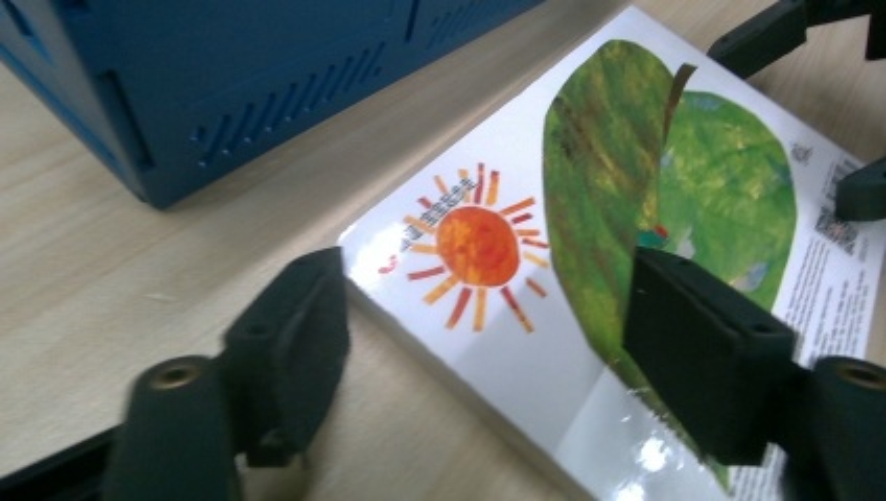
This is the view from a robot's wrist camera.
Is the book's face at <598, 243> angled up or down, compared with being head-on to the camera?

up

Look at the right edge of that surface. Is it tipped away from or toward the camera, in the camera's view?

away

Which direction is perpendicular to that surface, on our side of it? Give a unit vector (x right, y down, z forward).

x=0.21, y=-0.46, z=-0.86

